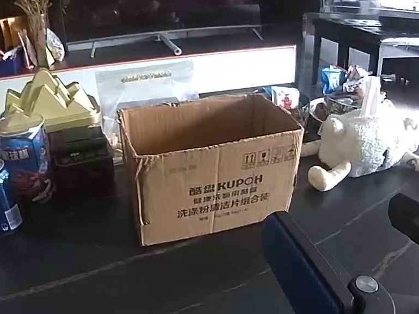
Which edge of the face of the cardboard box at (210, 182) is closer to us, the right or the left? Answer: The left edge
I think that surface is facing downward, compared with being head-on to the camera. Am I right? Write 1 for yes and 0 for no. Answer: 1
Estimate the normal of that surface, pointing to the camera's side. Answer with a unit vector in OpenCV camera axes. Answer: (0.33, 0.52, -0.79)
